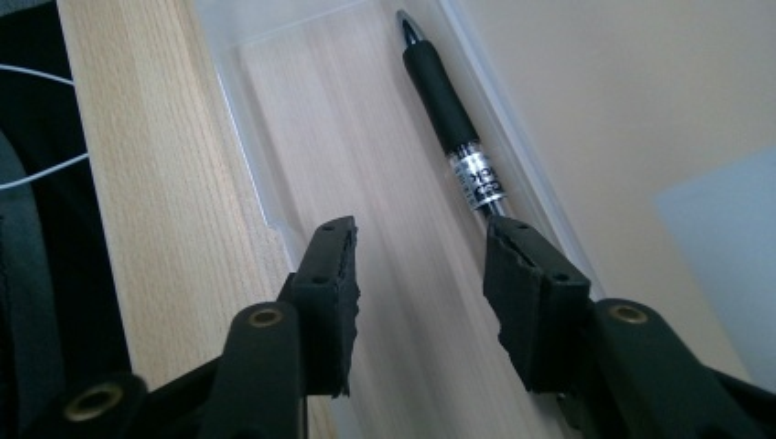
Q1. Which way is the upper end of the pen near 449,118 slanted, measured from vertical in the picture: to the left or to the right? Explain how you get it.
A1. Ends: upper 399,11; lower 495,217
Result: To the left.

